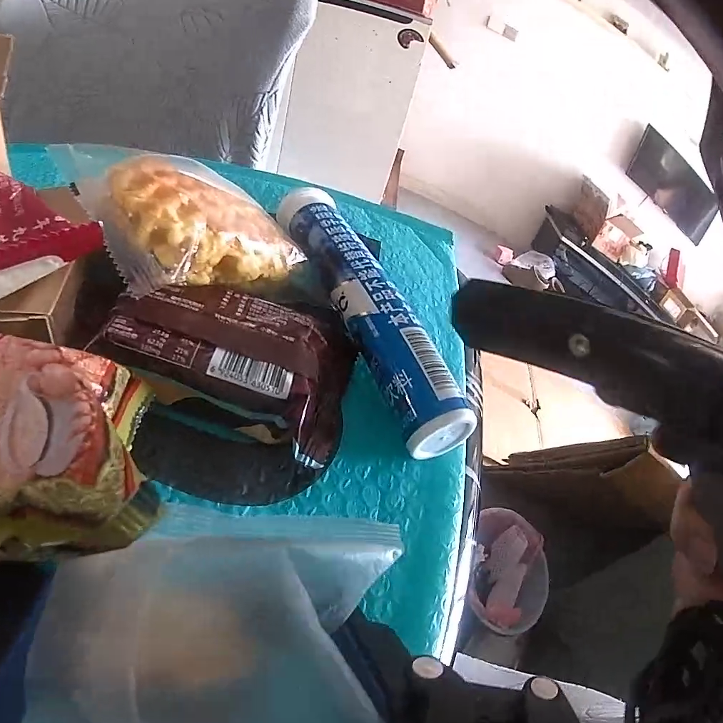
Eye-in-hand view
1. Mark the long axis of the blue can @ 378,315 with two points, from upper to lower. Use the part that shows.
291,191 and 449,450
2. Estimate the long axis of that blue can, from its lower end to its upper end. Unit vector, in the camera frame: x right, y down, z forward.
[-0.38, -0.76, 0.53]
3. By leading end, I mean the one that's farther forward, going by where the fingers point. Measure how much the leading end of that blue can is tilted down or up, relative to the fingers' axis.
Up by 47°
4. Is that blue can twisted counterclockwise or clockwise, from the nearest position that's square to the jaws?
Counterclockwise
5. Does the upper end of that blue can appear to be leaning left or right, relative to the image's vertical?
Left
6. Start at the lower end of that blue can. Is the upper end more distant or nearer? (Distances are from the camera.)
More distant
